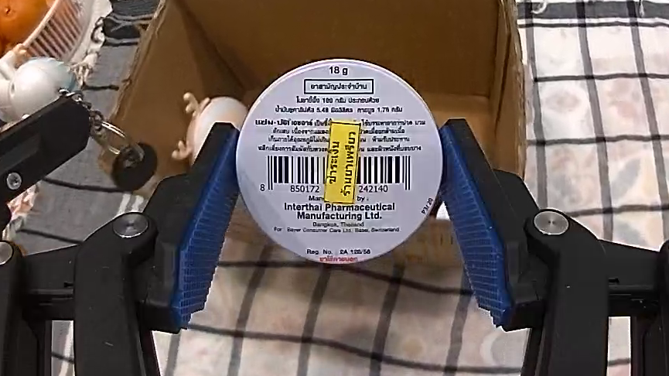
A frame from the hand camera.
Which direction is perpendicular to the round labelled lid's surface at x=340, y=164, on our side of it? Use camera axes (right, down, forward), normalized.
[-0.02, 0.17, -0.99]
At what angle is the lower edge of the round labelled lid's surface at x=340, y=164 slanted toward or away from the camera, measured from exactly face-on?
7 degrees away
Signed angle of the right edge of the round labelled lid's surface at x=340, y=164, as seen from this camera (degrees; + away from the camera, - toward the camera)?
-1
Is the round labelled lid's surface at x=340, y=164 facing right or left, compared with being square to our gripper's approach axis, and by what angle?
1 degree left
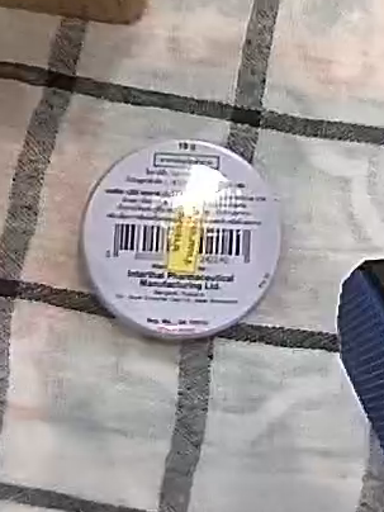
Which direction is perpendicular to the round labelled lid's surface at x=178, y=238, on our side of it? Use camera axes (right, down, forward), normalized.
[0.06, -0.07, -1.00]
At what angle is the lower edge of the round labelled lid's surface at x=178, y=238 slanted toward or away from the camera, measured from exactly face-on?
5 degrees toward
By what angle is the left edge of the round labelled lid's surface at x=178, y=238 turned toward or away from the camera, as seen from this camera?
2 degrees toward
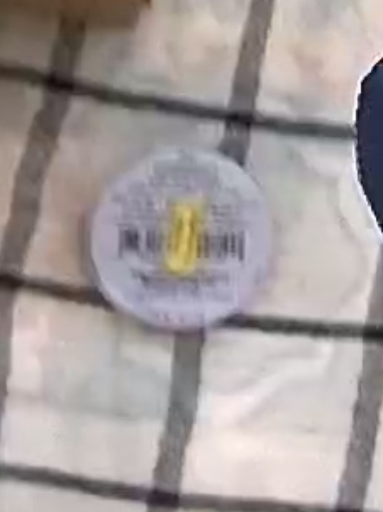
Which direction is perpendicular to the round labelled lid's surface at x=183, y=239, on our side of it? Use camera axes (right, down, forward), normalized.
[0.13, 0.02, -0.99]
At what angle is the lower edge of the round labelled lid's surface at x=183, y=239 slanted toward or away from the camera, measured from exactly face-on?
0 degrees
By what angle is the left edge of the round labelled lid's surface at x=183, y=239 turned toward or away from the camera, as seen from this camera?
7 degrees toward
